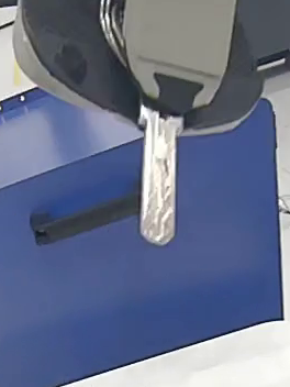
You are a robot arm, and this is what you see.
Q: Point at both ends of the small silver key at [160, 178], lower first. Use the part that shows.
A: [154, 244] and [166, 105]
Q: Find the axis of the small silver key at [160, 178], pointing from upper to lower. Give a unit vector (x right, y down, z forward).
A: [-0.07, 0.97, -0.23]
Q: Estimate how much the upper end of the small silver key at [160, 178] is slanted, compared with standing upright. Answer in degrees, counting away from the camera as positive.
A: 31
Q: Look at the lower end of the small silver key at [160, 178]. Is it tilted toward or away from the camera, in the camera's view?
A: Toward
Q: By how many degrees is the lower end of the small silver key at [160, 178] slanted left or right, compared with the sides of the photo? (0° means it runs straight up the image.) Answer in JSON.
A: {"direction": "left", "degrees": 5}
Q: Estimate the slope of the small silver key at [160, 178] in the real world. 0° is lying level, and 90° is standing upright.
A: 55 deg
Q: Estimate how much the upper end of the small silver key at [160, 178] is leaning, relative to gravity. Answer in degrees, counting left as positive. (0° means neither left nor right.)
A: -20
